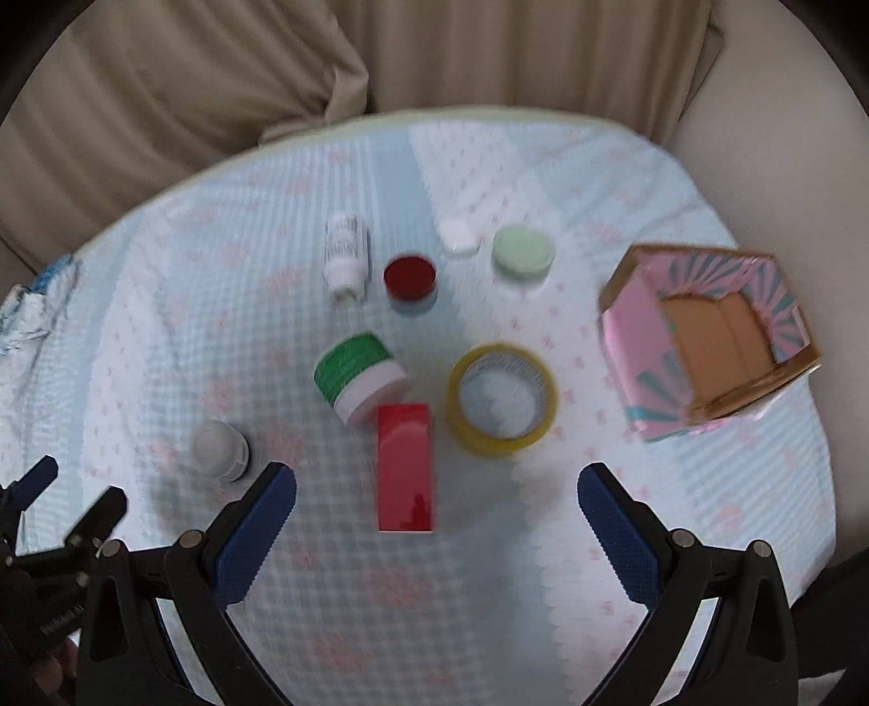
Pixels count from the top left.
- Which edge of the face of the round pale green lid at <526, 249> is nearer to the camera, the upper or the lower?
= the lower edge
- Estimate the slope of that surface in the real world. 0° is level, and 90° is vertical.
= 4 degrees
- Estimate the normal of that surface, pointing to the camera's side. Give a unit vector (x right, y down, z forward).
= [-0.04, -0.36, -0.93]
